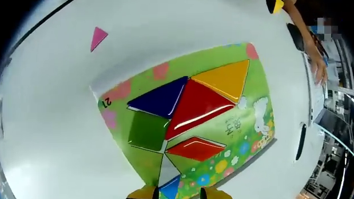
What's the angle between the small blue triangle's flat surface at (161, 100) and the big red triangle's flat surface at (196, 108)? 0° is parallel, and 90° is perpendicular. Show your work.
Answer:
Normal (right, down, forward): [0.22, -0.02, -0.98]
Other normal: [0.23, -0.01, -0.97]
Result: 0°.
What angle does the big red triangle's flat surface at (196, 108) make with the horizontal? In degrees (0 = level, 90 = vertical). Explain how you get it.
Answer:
Normal (right, down, forward): [0.23, -0.01, -0.97]
Up: [0.21, -0.02, -0.98]
Result: 1°.
